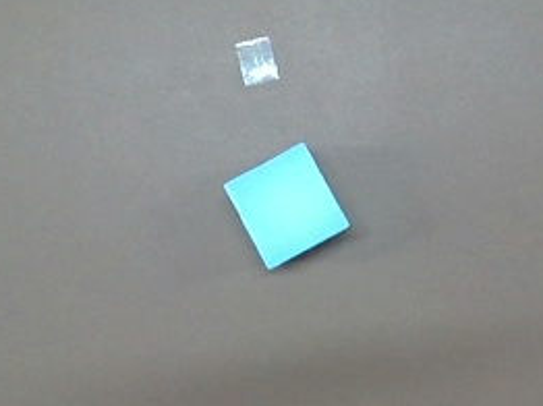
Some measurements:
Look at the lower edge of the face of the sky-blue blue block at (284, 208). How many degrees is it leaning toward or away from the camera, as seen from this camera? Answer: 4 degrees toward the camera.
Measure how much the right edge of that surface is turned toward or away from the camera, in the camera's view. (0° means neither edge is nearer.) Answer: 3 degrees toward the camera.
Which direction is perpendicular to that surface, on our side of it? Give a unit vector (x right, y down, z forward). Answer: x=-0.07, y=-0.08, z=-0.99
